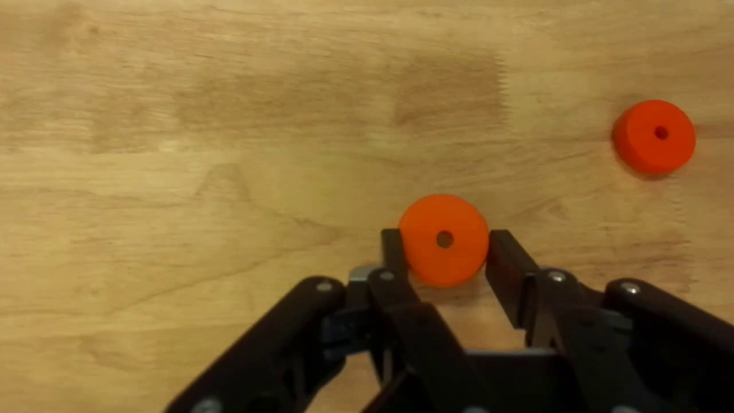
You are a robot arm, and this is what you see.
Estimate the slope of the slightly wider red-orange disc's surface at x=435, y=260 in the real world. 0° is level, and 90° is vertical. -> 10 deg.
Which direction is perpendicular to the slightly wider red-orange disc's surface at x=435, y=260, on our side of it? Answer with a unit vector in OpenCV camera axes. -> [-0.08, -0.22, -0.97]
